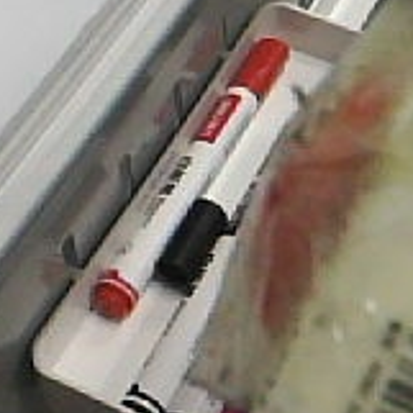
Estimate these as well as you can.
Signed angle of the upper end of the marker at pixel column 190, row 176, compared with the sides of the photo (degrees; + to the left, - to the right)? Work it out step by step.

Ends: upper column 278, row 40; lower column 100, row 314
Result: -33

